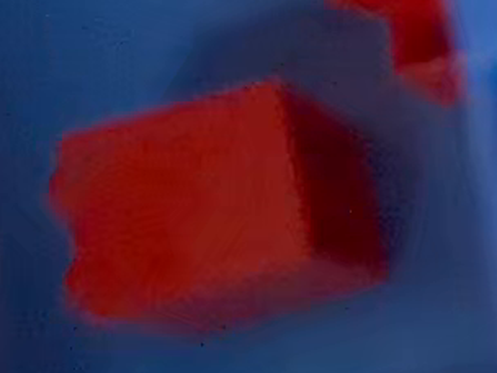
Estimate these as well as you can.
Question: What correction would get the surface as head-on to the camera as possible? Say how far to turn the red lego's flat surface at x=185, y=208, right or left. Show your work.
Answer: Normal (right, down, forward): (-0.46, -0.15, -0.88)
Result: Turn it right by 30 degrees

